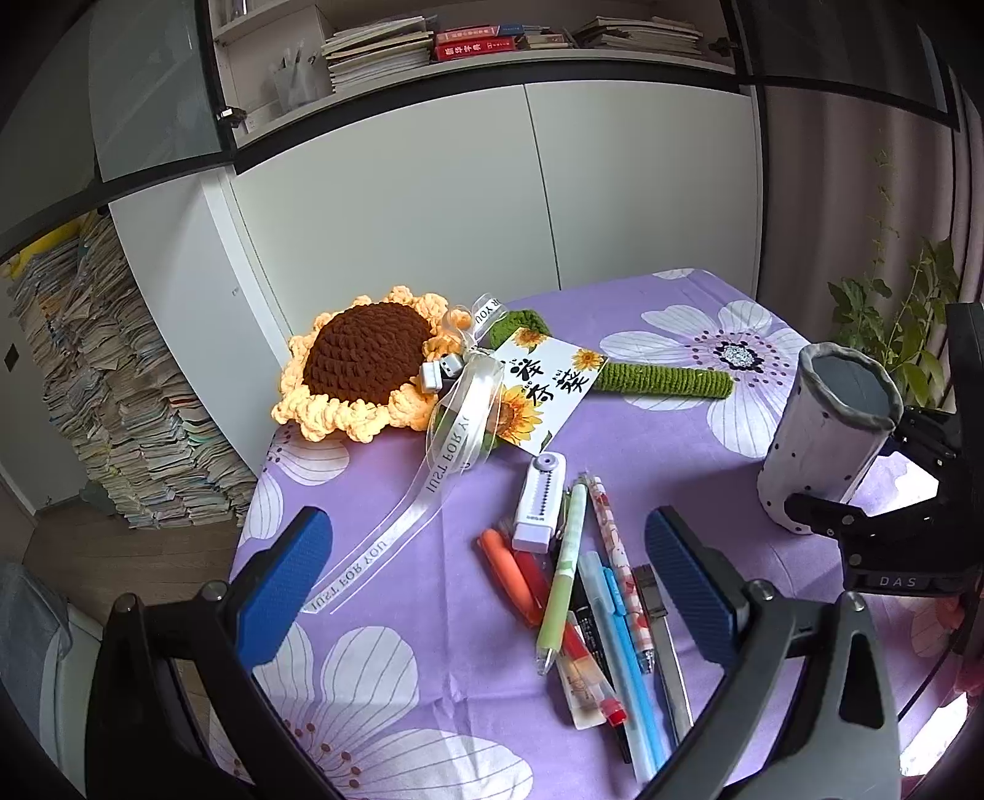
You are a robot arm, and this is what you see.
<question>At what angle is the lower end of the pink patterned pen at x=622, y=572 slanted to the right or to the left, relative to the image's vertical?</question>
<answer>17 degrees right</answer>
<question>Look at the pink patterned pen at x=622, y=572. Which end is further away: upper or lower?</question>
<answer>upper</answer>
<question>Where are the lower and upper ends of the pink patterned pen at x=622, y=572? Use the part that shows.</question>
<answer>x=651, y=672 and x=589, y=471</answer>
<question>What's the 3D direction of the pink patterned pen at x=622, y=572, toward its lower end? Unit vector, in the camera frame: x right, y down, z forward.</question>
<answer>(0.09, 0.61, -0.79)</answer>
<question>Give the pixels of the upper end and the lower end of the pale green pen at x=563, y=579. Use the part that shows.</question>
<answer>x=581, y=482 and x=540, y=674</answer>
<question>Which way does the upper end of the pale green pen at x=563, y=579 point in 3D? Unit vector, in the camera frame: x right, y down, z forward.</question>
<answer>(0.29, -0.47, 0.84)</answer>
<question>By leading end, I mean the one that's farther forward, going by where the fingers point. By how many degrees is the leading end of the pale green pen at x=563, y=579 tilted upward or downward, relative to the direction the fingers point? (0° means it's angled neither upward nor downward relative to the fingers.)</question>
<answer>14 degrees up</answer>
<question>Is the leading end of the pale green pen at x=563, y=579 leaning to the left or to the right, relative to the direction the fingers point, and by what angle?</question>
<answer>17 degrees right</answer>
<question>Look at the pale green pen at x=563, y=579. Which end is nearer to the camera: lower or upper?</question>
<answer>lower</answer>
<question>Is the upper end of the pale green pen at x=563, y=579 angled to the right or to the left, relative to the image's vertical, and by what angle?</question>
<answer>12 degrees right</answer>
